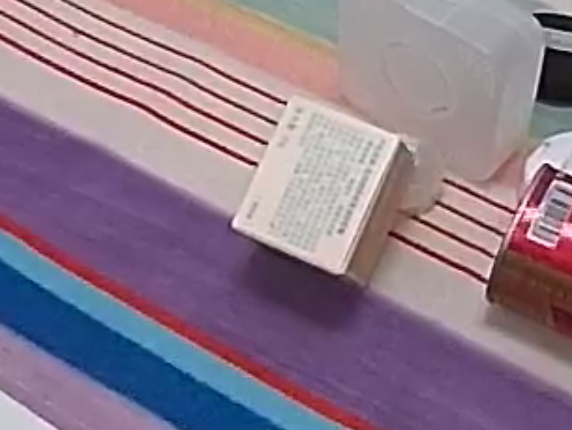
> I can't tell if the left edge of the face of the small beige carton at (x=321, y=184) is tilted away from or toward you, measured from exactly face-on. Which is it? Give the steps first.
Normal (right, down, forward): (-0.22, -0.19, -0.96)
Result: away
